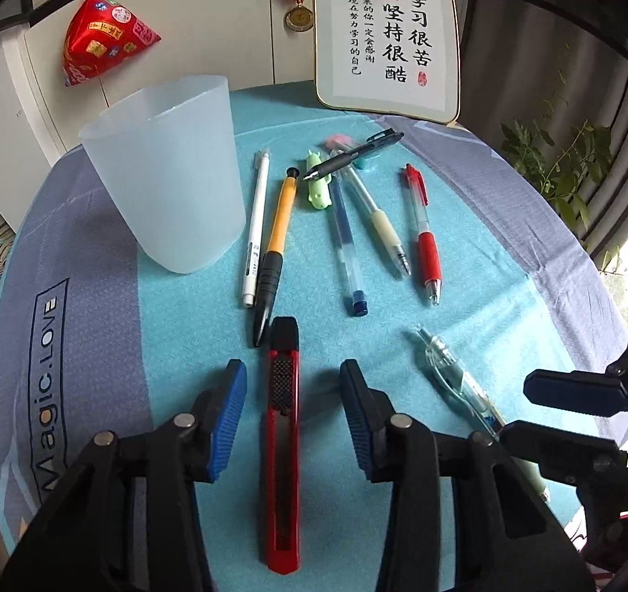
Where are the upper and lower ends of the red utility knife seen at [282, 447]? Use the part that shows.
[285, 317] and [281, 574]
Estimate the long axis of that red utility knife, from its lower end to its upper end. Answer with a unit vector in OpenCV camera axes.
x=-0.02, y=-0.89, z=0.45
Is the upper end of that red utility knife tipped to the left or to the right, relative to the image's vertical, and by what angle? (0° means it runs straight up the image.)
1° right.
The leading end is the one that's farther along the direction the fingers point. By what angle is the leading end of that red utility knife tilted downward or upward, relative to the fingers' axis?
48° up.
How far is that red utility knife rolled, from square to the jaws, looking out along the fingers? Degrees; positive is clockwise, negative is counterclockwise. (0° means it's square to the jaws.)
1
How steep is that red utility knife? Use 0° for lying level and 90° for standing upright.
4°.
